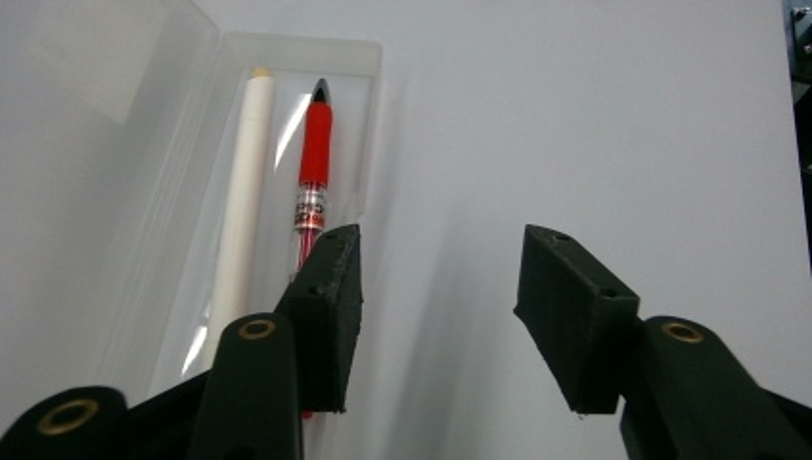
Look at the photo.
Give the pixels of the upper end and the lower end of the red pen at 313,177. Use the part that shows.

323,79 and 304,271

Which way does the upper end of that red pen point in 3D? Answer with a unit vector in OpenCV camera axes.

[0.00, -0.93, 0.37]

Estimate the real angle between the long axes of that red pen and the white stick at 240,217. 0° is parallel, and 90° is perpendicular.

1 degree

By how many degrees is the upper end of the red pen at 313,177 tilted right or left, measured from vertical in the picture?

6 degrees right

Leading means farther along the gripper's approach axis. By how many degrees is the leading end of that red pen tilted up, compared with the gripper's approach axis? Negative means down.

51

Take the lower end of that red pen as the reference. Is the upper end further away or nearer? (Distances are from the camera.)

further away

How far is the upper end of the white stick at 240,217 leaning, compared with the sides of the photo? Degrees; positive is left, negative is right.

-8

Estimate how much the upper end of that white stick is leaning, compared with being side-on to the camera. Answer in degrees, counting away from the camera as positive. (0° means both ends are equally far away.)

25

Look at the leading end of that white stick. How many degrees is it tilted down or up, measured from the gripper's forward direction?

50 degrees up

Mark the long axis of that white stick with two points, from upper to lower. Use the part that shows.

262,67 and 218,369

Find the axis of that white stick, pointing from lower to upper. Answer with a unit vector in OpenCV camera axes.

[-0.02, -0.93, 0.38]

